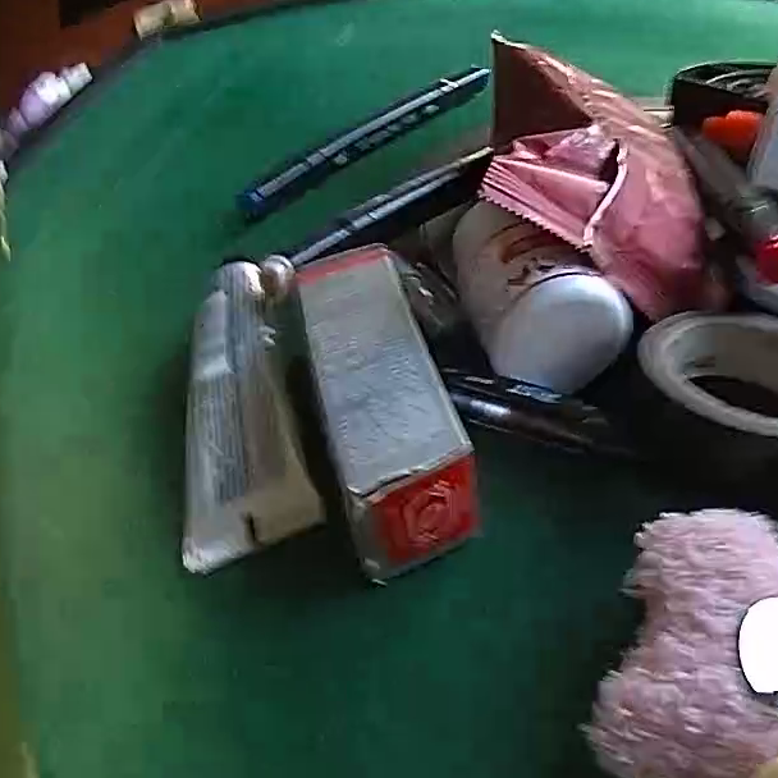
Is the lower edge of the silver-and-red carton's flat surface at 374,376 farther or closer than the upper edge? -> closer
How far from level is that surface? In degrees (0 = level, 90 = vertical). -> 7 deg
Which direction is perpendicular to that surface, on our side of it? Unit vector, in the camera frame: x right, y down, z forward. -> x=-0.06, y=-0.76, z=-0.65
